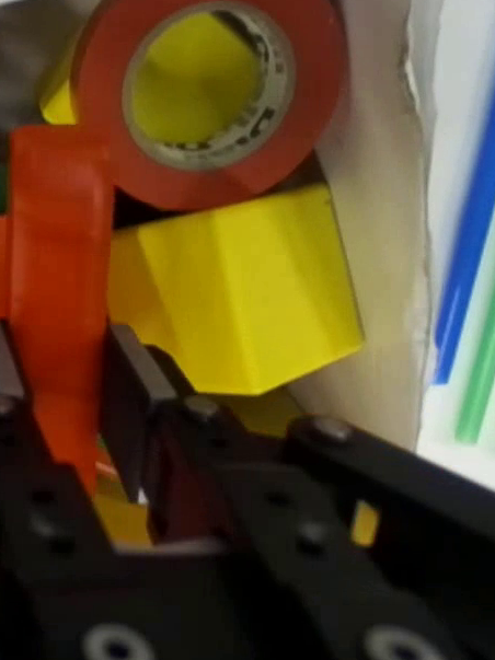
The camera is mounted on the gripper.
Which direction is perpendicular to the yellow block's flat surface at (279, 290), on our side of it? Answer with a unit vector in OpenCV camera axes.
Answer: [0.75, -0.06, -0.65]
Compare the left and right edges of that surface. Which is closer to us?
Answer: the left edge
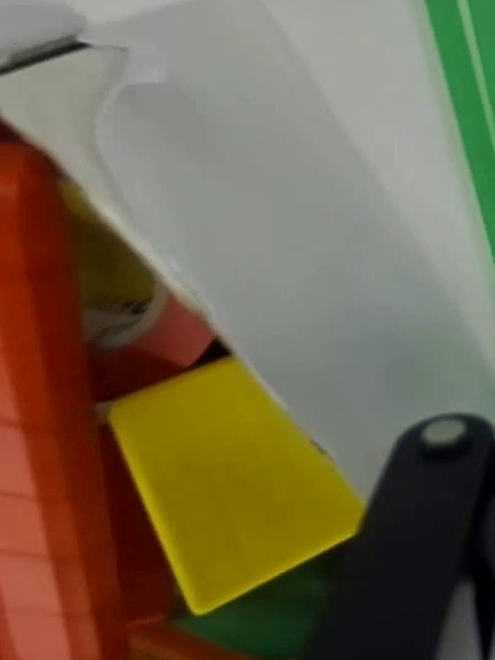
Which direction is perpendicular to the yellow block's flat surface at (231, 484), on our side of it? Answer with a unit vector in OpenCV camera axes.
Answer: [-0.04, -0.10, -0.99]
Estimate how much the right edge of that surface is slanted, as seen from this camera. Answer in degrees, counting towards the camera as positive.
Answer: 3
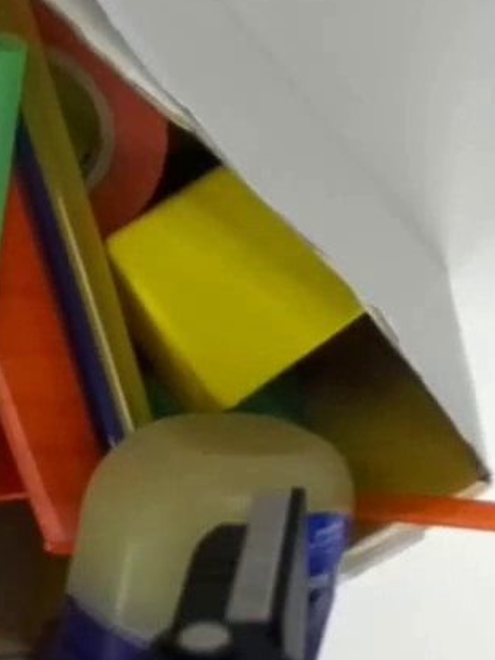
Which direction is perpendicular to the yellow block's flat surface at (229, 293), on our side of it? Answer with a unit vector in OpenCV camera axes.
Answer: [0.17, -0.03, -0.98]
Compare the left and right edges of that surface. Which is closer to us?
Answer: the left edge
